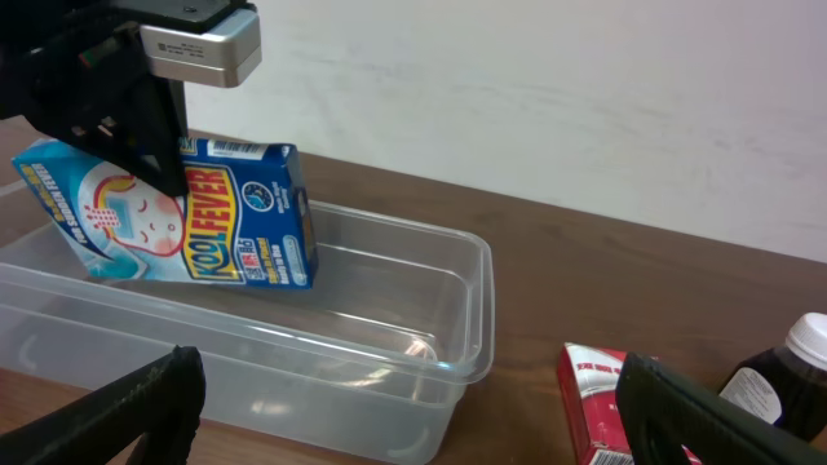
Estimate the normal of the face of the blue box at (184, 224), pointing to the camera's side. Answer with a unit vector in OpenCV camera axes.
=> (-0.08, 0.55, -0.83)
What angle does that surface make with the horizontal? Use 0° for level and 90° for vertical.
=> 88°
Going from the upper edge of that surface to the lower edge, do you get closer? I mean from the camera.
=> no
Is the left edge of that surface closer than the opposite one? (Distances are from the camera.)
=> no
